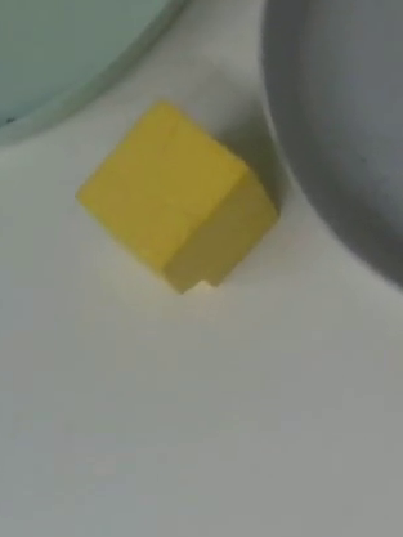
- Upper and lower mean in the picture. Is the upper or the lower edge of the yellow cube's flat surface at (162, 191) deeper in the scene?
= Upper
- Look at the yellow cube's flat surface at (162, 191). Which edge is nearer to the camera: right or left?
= Right
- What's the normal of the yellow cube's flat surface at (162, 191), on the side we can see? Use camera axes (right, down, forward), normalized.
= (-0.27, -0.31, -0.91)
